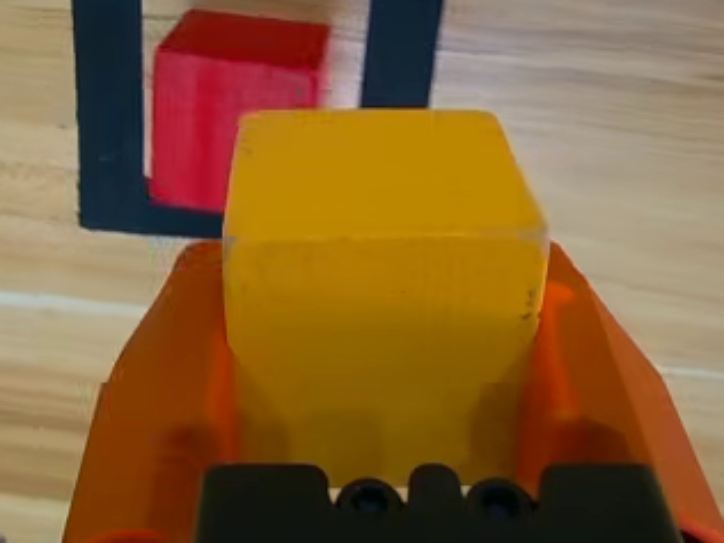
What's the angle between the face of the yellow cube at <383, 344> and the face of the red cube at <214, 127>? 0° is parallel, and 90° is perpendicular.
8 degrees
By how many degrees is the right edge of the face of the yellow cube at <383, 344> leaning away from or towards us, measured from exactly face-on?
Away from us by 4 degrees
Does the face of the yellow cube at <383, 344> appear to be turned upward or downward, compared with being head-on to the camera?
Downward
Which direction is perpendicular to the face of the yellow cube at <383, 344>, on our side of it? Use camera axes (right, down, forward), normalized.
[0.04, 0.50, -0.87]
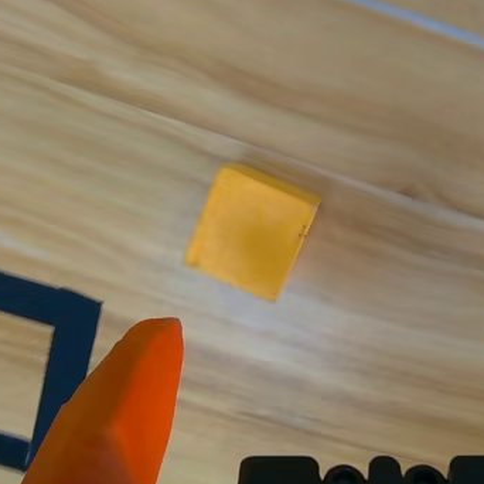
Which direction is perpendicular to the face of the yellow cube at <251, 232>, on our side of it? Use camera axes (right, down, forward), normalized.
[-0.17, 0.16, -0.97]
